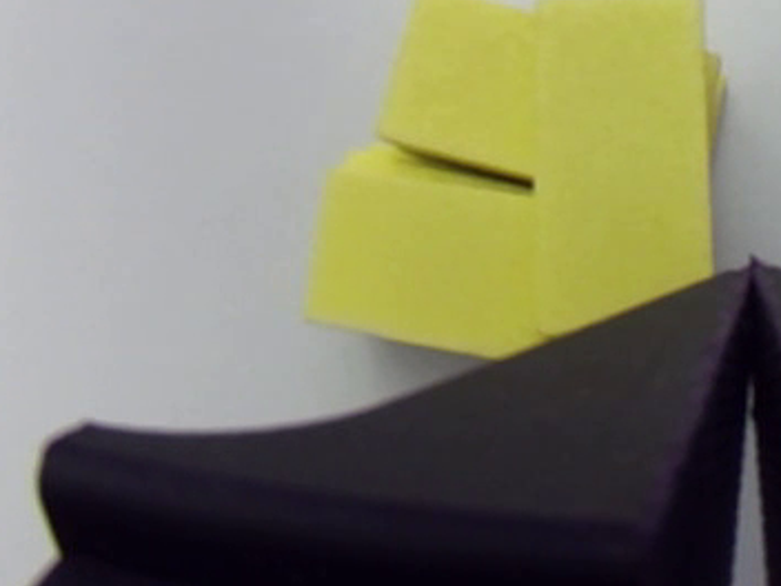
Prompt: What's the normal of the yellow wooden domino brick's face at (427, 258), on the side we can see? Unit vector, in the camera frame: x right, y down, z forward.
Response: (-0.36, -0.08, -0.93)

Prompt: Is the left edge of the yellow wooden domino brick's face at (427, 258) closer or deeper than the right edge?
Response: Deeper.

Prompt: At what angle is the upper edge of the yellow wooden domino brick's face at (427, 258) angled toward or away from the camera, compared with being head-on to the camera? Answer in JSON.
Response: {"direction": "away", "degrees": 7}

